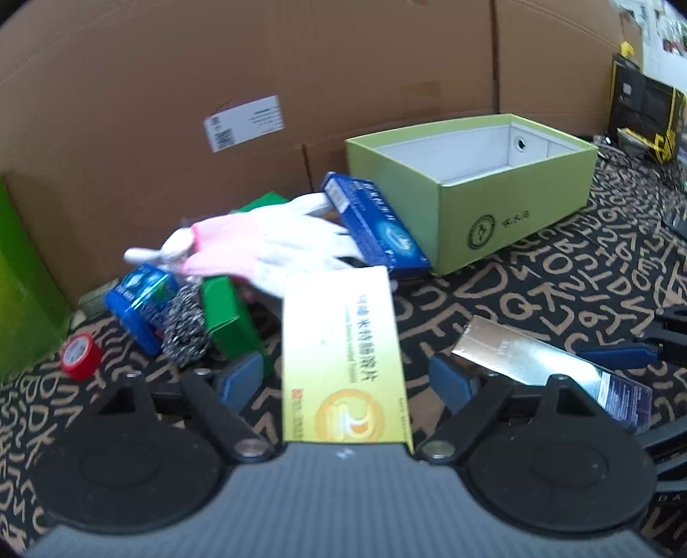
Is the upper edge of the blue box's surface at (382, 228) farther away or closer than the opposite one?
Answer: farther away
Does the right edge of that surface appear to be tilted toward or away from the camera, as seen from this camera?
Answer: away from the camera
